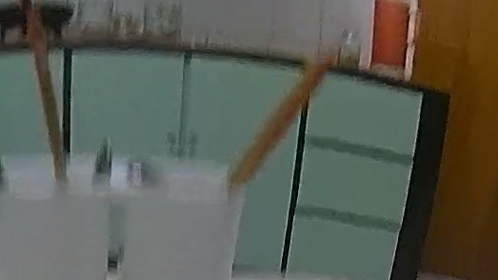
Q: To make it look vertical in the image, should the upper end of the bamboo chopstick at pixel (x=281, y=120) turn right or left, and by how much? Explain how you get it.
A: Ends: upper (x=330, y=53); lower (x=231, y=189)
Result: Turn it 36 degrees left
